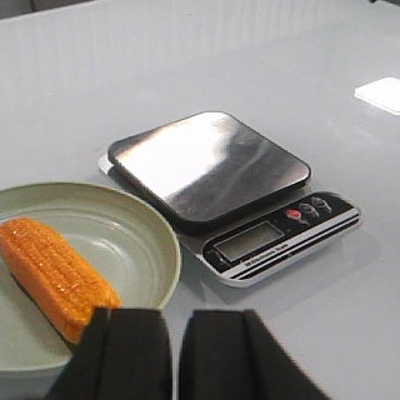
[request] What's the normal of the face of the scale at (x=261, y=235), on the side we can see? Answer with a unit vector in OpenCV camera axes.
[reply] [0.11, -0.75, -0.65]
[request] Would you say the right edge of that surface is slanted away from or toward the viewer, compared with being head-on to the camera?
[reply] away
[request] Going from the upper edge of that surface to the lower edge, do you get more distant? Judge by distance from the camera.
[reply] no
